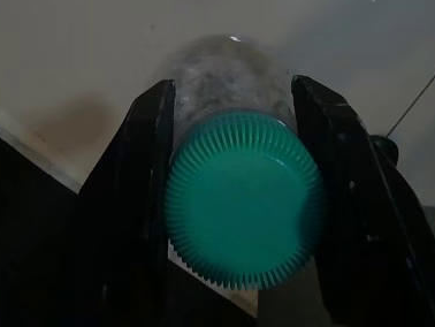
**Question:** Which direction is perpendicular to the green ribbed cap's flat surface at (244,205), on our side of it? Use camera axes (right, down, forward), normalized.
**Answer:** (0.01, 0.18, -0.98)

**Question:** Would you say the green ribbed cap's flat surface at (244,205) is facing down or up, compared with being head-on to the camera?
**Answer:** down

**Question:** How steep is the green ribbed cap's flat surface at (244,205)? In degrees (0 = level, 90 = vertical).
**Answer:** 14 degrees

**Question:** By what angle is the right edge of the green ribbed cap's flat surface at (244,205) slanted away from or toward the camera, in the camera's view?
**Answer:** 4 degrees away from the camera

